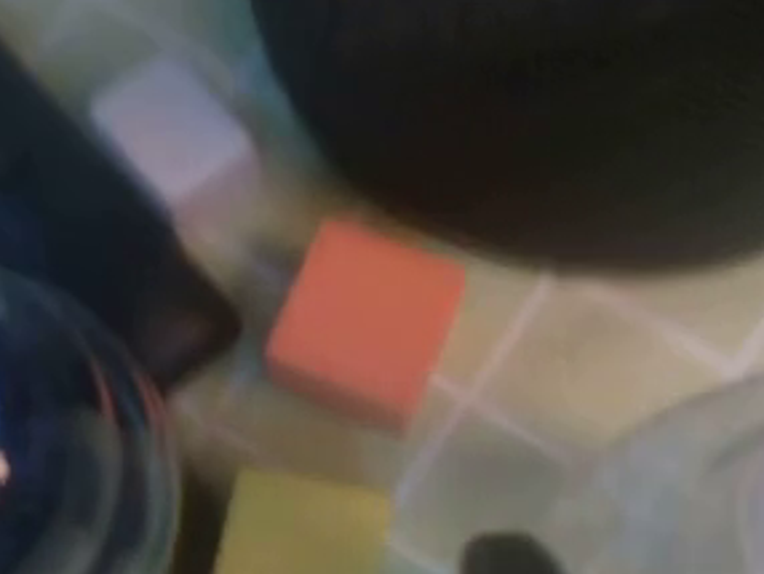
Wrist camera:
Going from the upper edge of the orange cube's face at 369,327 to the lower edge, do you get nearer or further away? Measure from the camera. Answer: nearer
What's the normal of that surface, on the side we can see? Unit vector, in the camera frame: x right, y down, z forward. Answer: x=0.01, y=-0.27, z=-0.96
